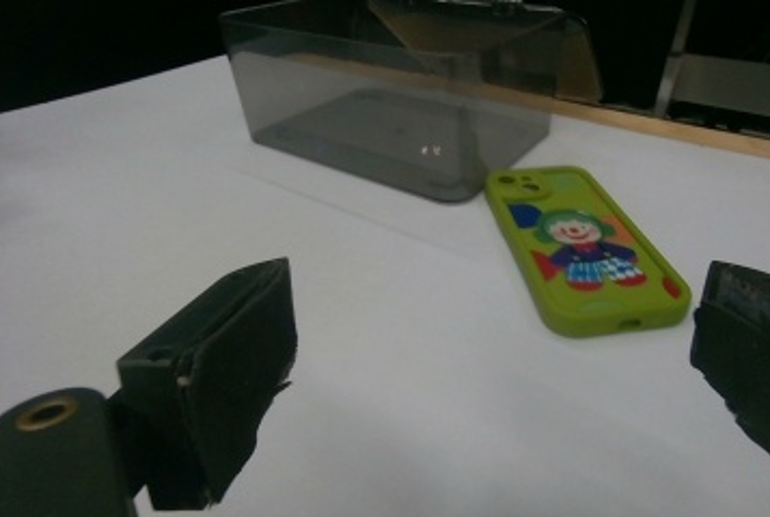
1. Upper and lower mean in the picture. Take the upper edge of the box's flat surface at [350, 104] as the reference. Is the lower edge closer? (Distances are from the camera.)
No
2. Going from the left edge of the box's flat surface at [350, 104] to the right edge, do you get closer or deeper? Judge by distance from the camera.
Closer
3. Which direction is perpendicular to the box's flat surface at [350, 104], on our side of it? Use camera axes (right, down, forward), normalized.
(-0.62, 0.52, -0.58)
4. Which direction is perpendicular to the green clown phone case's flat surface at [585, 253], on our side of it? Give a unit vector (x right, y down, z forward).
(-0.09, -0.79, -0.61)
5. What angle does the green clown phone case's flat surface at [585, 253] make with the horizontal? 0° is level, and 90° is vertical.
0 degrees
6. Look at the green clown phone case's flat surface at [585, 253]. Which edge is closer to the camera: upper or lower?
The lower edge
